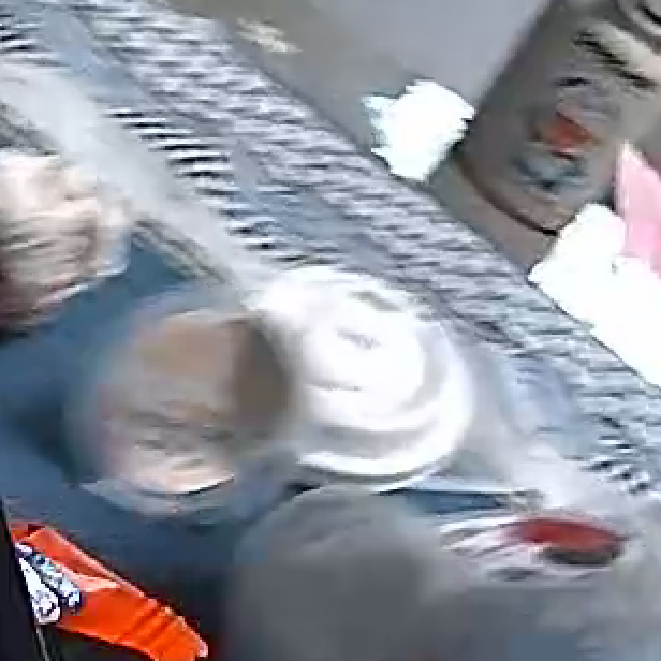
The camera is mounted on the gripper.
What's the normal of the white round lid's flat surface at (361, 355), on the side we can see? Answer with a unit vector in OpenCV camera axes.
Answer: [0.37, -0.64, -0.68]
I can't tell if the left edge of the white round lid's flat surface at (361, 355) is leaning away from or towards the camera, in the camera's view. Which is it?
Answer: Towards the camera
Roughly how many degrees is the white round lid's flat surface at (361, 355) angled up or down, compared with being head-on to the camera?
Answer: Up by 43°
